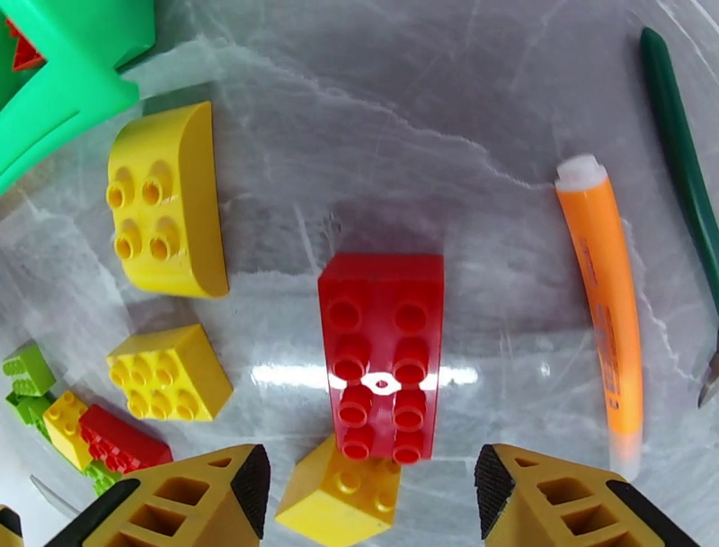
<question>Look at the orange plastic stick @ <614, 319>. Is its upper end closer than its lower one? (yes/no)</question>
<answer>Yes</answer>
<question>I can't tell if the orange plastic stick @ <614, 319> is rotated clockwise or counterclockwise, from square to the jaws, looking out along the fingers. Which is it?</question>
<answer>CCW</answer>
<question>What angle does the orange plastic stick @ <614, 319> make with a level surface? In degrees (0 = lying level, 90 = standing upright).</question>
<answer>0°</answer>
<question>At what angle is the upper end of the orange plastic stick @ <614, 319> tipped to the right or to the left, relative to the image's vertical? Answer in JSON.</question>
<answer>{"direction": "left", "degrees": 9}</answer>
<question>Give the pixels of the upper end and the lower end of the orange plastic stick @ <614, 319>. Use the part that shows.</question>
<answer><572, 158> and <624, 481></answer>
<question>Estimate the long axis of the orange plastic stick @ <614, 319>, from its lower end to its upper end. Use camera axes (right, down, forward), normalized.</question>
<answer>x=-0.46, y=-0.85, z=-0.25</answer>
